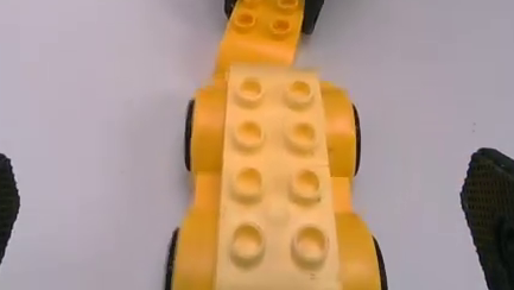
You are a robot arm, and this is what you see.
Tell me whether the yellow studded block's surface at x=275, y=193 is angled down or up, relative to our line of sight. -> Up
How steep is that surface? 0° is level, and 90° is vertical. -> 2°
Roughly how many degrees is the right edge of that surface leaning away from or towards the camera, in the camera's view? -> Away from the camera by 5°
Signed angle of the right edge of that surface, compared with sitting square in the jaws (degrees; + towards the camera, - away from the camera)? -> -2
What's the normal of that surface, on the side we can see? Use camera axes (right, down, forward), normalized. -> (0.05, -0.52, -0.85)
